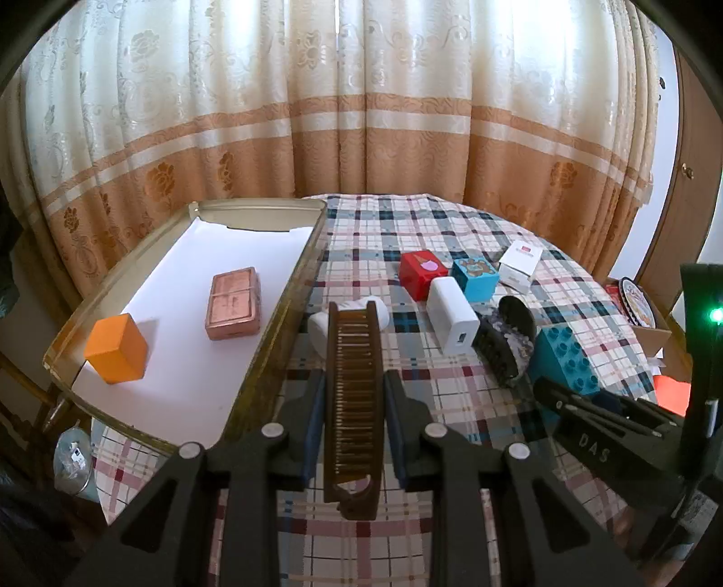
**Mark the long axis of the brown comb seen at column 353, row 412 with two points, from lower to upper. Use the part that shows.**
column 350, row 521 and column 356, row 301

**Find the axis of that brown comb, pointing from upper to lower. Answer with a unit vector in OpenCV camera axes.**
[-0.01, 0.77, -0.63]

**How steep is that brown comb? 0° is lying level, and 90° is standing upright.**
10 deg

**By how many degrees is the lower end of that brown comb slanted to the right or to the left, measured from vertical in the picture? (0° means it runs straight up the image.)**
1 deg left

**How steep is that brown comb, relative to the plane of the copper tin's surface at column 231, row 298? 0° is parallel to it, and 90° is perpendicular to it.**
10 deg

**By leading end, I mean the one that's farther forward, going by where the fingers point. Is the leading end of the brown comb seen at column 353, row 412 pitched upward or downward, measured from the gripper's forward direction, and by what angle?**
39 deg up

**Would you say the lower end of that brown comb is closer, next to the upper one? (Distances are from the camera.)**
yes

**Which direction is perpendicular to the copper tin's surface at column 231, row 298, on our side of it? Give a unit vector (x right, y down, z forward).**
[0.03, -0.76, -0.65]

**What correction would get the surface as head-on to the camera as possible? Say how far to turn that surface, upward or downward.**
turn it 51 deg down

